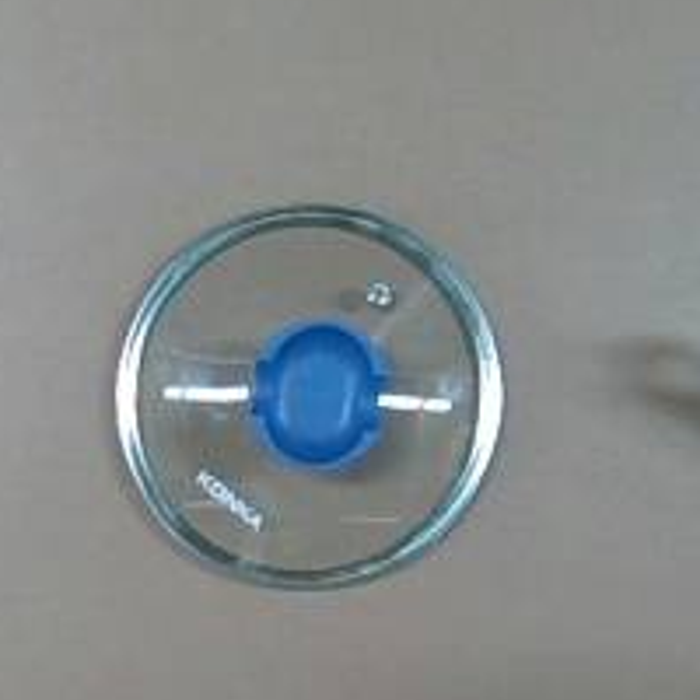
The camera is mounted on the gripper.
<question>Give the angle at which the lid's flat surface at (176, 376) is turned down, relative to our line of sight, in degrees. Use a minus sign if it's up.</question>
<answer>-4</answer>
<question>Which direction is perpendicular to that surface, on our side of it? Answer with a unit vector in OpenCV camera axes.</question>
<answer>[0.14, -0.08, -0.99]</answer>
